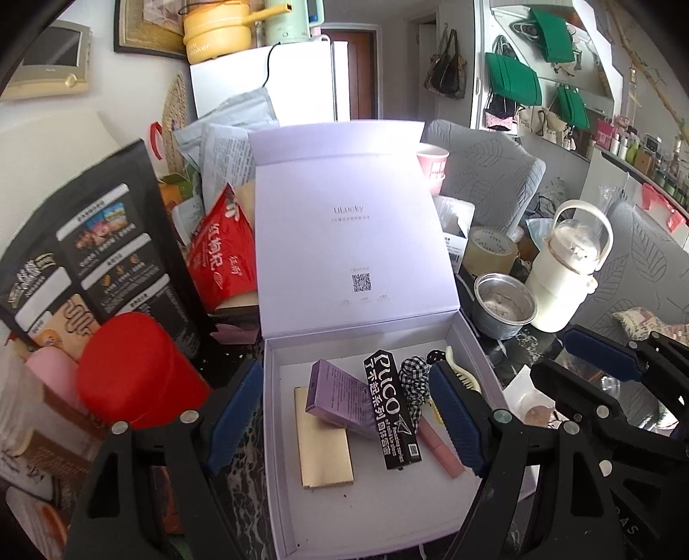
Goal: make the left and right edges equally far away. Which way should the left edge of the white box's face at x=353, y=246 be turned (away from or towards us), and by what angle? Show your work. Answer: Normal (right, down, forward): x=0.07, y=-0.25, z=-0.97
Result: turn it away from us by 6°
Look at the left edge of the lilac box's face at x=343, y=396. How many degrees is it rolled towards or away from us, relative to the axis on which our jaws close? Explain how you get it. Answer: Normal (right, down, forward): x=0.66, y=-0.62, z=-0.43
Line between the fingertips: x=1.00, y=0.01, z=0.02
Result: towards by 40°
